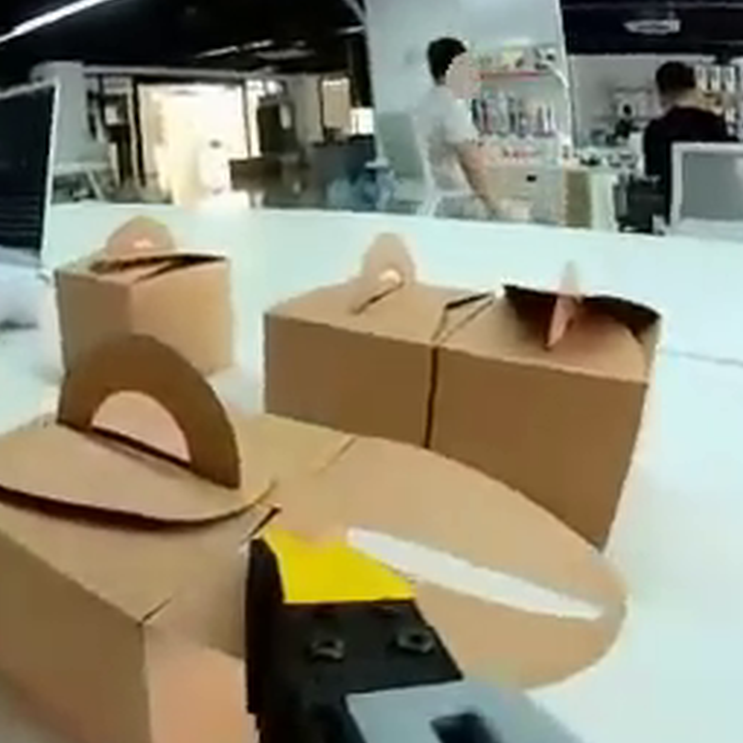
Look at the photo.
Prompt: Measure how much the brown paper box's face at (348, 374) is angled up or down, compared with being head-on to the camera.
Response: 20 degrees down

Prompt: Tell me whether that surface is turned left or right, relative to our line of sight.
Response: left

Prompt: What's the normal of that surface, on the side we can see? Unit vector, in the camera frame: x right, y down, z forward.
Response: [-0.49, 0.29, -0.82]

